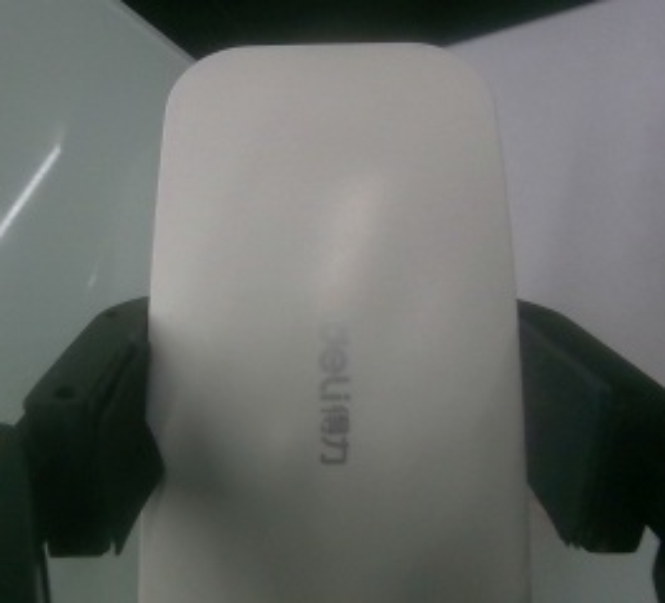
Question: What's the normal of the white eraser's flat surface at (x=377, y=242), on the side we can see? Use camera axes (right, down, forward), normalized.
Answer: x=0.04, y=-0.19, z=-0.98

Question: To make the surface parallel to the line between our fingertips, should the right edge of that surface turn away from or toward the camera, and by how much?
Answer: turn it away from the camera by 4 degrees

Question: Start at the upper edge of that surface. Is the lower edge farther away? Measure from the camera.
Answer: no

